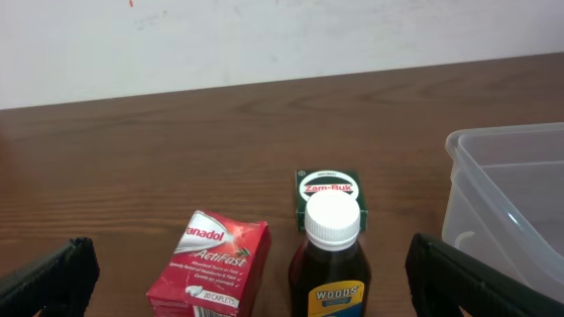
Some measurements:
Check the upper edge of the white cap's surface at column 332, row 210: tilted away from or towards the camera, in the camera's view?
Away
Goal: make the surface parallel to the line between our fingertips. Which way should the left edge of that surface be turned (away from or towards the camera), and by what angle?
Turn it towards the camera by 6°
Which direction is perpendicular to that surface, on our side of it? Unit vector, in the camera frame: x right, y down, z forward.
x=-0.03, y=-0.77, z=-0.64
